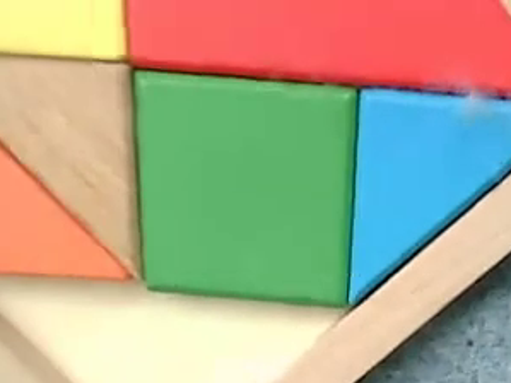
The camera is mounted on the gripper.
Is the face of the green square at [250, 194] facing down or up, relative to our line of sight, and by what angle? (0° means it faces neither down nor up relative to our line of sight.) down by 6 deg
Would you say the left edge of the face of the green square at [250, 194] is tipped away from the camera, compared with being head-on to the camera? yes
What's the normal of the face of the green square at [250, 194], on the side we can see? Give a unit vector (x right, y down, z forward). x=-0.21, y=0.10, z=-0.97
